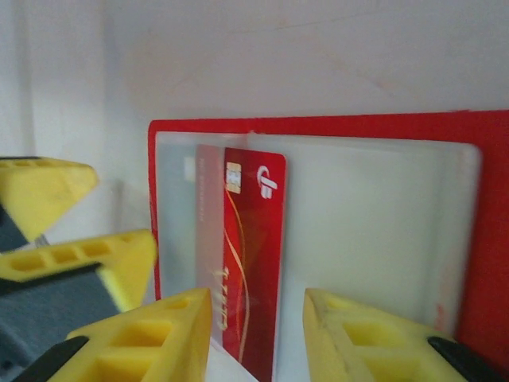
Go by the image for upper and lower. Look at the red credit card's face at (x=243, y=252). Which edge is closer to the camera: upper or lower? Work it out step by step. Normal (right, down, forward): x=-0.74, y=0.08, z=-0.67
Result: Upper
